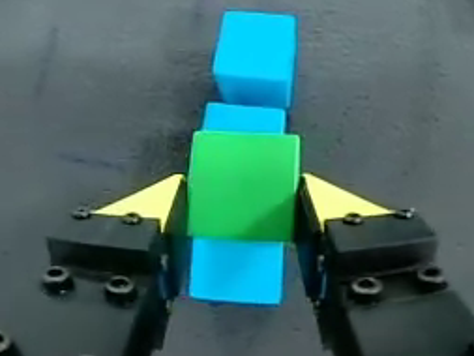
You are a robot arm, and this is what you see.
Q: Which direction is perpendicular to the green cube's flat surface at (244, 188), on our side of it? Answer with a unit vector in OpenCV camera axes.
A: (-0.05, -0.13, -0.99)
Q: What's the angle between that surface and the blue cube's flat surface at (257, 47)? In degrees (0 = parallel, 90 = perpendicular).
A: 3°
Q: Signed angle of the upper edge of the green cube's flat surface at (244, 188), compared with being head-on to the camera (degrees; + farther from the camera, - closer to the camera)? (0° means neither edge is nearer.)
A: 6
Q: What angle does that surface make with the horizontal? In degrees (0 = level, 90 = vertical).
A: 6°
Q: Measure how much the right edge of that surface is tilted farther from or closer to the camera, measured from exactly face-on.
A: closer to the camera by 2°
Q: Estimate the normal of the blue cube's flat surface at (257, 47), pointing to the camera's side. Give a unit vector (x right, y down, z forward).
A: (-0.09, -0.16, -0.98)
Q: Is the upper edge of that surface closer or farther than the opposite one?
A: farther
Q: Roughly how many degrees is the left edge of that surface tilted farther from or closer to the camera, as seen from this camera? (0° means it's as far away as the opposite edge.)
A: farther from the camera by 3°
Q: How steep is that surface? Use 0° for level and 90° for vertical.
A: 3°
